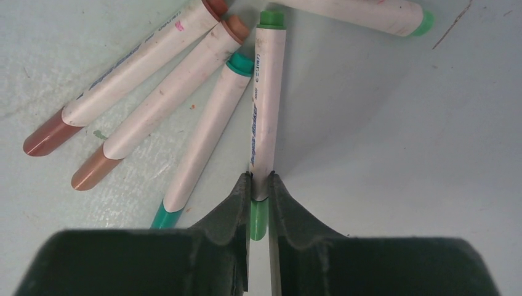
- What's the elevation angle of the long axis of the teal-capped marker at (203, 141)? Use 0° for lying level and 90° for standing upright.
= 0°.
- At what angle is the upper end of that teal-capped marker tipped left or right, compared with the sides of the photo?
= Right by 26°.
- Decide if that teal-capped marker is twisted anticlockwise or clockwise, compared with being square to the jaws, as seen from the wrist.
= Clockwise.
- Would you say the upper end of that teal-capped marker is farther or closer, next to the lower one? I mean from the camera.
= Closer.
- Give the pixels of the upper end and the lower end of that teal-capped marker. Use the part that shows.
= (245, 56) and (160, 231)
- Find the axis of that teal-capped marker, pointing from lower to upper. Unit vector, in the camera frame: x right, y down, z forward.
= (0.47, -0.80, -0.37)
